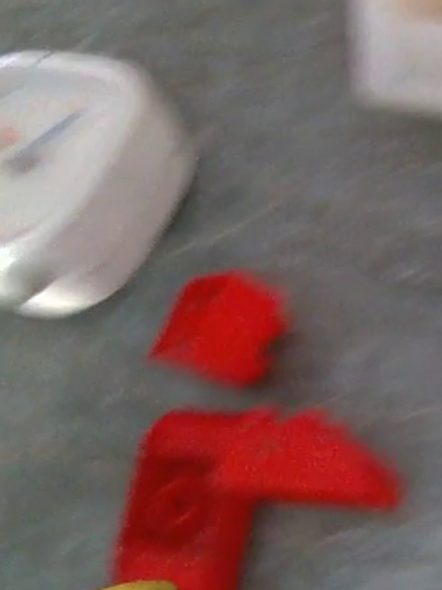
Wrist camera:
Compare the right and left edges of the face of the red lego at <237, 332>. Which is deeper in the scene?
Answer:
right
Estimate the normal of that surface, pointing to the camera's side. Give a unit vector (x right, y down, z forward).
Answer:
(0.33, -0.01, -0.94)
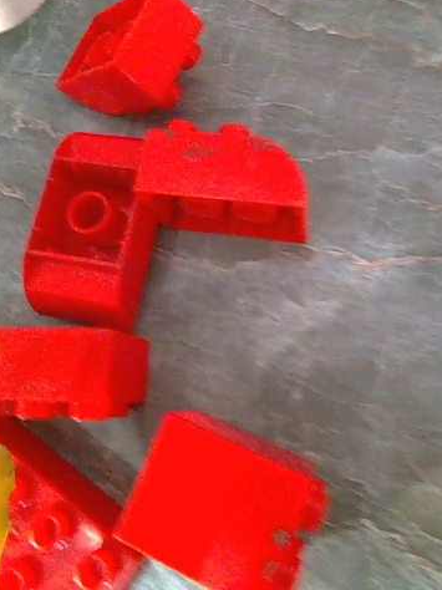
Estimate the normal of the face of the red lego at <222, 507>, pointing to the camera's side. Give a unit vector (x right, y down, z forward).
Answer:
(-0.17, -0.23, -0.96)
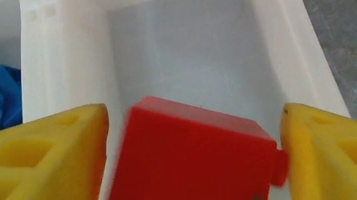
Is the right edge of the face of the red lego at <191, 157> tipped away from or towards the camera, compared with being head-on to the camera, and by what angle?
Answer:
towards by 1 deg
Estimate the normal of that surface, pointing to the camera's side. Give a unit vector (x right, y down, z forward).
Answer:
(-0.06, 0.16, -0.98)
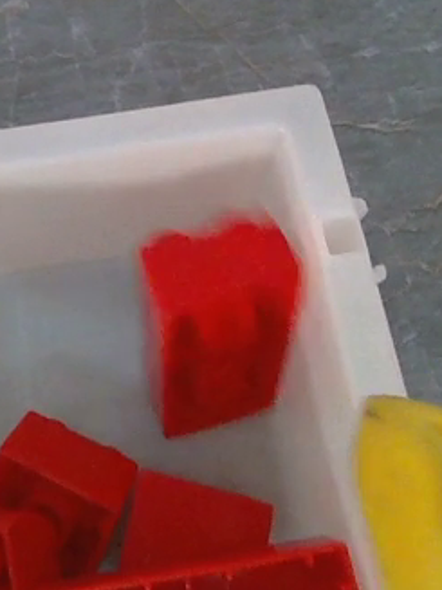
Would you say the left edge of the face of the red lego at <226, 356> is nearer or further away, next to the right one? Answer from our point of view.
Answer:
nearer
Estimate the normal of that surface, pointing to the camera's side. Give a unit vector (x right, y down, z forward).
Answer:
(0.31, 0.80, -0.52)
